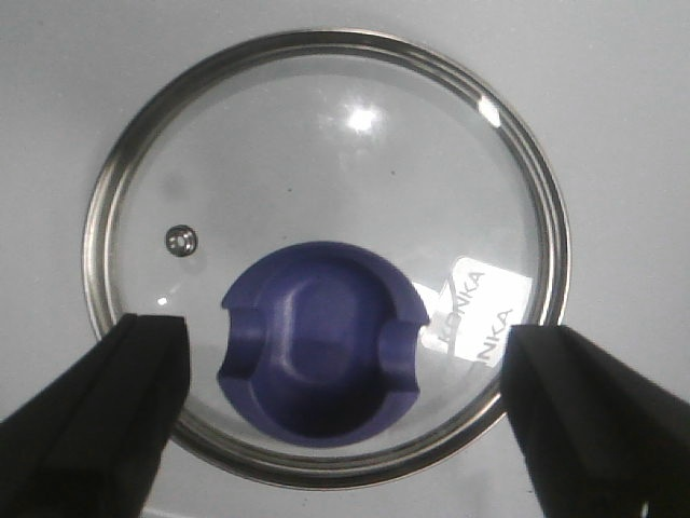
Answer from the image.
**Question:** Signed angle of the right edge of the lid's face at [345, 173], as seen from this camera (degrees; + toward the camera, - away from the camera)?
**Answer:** -1

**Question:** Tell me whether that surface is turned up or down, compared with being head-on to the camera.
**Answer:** Down

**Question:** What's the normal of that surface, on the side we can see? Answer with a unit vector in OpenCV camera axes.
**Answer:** (0.02, 0.30, -0.95)

